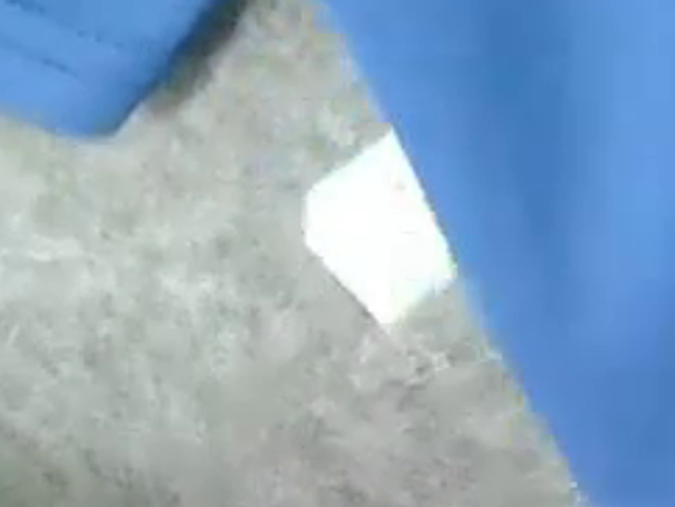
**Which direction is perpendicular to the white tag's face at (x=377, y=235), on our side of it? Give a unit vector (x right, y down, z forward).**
[-0.42, 0.44, -0.79]

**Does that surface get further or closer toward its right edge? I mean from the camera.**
closer

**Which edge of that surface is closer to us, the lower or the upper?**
the upper edge

